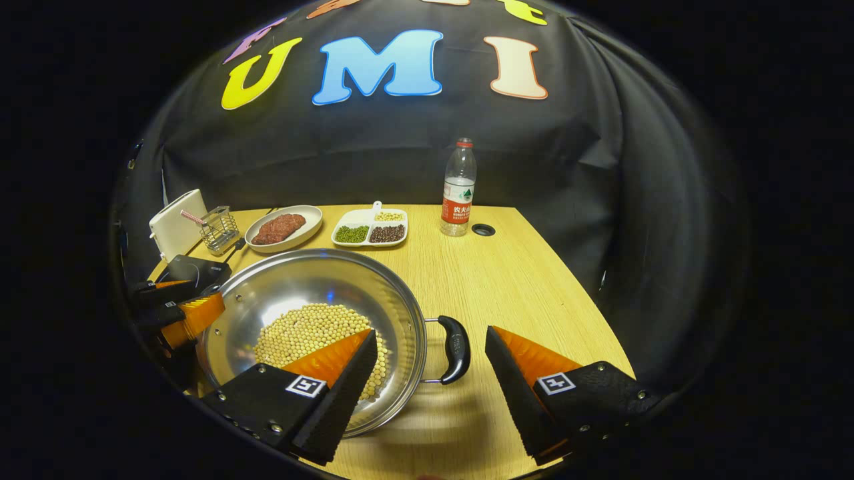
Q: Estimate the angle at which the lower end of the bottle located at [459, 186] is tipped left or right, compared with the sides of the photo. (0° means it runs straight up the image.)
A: 7° left.
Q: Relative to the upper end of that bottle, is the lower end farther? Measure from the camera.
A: Yes.
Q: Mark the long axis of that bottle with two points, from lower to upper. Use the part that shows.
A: [452, 235] and [464, 137]
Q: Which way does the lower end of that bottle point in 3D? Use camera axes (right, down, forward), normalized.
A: [-0.07, 0.90, 0.42]
